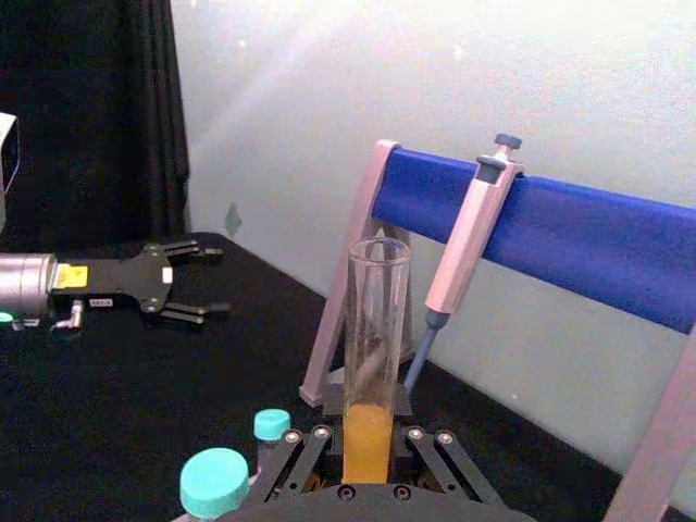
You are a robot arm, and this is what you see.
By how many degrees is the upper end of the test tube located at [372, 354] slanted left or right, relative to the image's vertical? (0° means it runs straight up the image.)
Right by 4 degrees.
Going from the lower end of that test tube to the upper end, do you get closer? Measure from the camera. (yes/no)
Yes.
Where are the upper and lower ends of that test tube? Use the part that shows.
[379, 237] and [364, 484]
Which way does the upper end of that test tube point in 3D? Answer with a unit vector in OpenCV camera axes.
[0.03, -0.92, -0.40]
